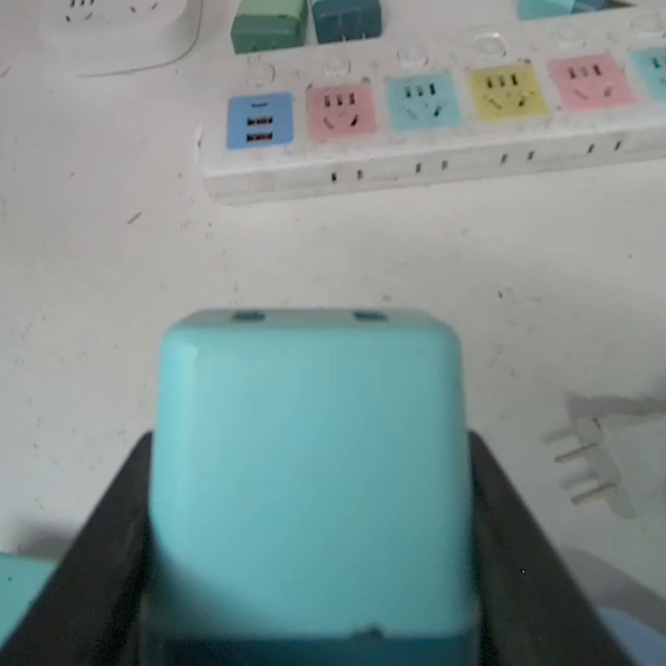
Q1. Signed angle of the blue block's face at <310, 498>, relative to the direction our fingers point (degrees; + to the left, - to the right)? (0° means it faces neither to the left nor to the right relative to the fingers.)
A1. -1

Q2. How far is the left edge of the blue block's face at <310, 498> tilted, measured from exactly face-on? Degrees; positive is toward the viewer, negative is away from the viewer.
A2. 1

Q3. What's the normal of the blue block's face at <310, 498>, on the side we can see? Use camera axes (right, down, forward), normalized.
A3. (0.06, 0.07, -1.00)

